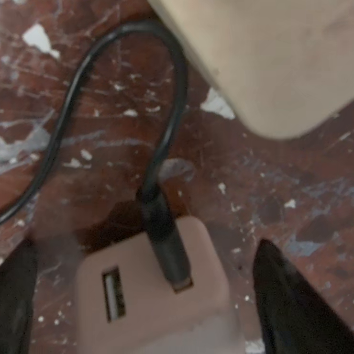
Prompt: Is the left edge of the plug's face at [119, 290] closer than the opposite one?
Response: no

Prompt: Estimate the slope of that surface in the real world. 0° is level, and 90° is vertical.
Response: 83°

